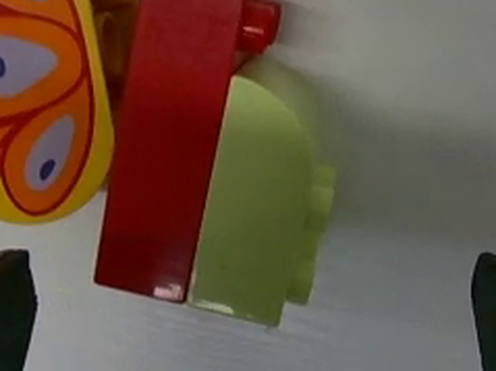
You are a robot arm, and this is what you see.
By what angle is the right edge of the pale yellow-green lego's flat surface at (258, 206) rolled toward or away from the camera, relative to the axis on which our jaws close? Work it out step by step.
Normal (right, down, forward): x=-0.13, y=0.28, z=-0.95
Line between the fingertips: x=1.00, y=0.00, z=-0.05
Result: Toward the camera by 5°.
